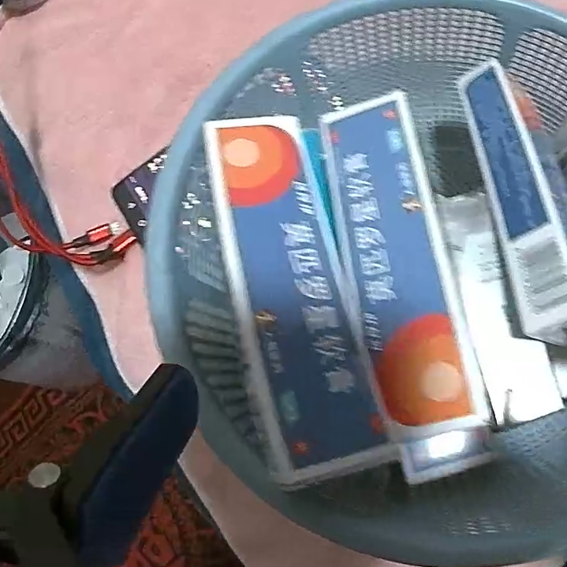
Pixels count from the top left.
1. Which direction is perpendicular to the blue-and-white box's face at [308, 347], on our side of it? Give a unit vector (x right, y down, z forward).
x=0.09, y=-0.31, z=-0.95
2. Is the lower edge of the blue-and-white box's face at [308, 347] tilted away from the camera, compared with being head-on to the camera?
No.
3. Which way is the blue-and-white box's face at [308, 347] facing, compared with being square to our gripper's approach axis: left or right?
Right.
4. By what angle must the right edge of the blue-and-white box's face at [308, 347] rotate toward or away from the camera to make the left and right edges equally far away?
Turn it 8° toward the camera.
